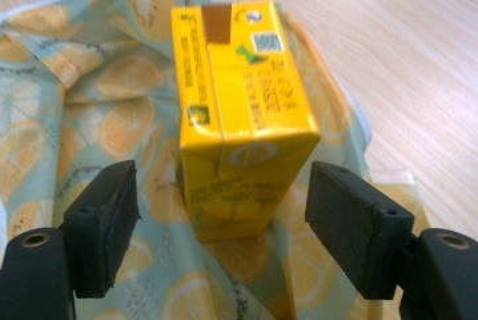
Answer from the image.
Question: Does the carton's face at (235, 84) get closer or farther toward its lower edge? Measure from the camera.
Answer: closer

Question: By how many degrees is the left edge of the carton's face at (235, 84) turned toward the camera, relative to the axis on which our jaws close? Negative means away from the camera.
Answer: -2

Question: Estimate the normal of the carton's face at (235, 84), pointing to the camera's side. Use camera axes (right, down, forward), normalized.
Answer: [0.11, -0.45, -0.88]

